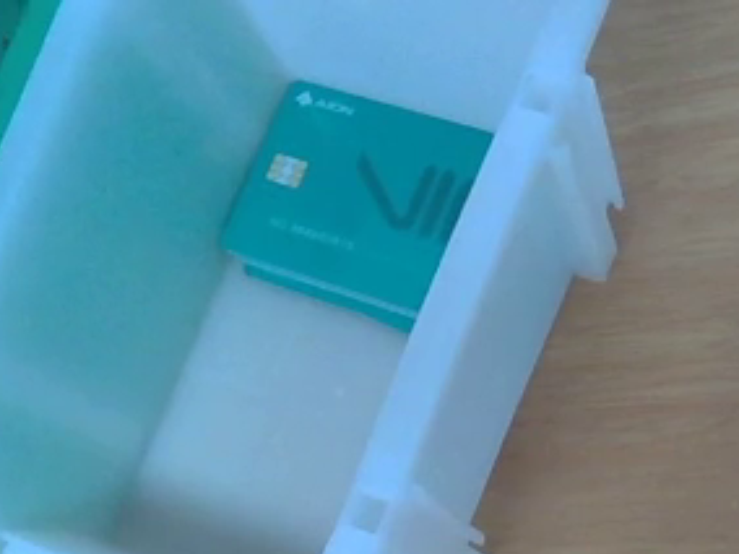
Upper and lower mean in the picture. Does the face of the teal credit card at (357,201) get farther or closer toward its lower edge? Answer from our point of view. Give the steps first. Normal (right, down, forward): [-0.34, -0.40, -0.85]
Result: Closer.
